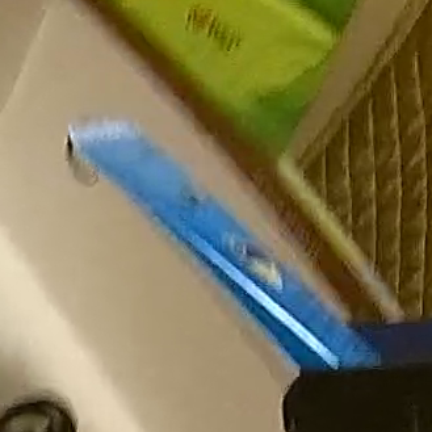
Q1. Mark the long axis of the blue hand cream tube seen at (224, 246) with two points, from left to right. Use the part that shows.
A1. (77, 118) and (359, 385)

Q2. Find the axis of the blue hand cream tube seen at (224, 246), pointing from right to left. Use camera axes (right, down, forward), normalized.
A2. [-0.76, -0.62, 0.18]

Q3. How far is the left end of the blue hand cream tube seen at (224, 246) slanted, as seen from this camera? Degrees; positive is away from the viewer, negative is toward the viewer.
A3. 9

